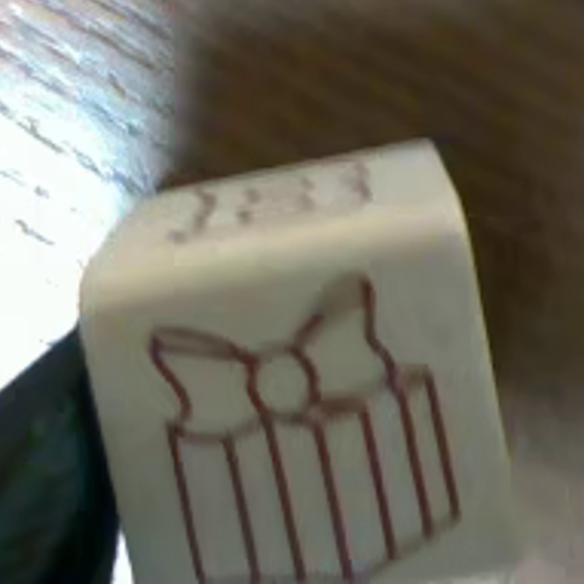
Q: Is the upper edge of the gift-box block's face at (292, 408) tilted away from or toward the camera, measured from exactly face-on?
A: Toward the camera.
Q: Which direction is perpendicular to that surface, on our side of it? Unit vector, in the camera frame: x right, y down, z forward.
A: (0.00, 0.31, -0.95)
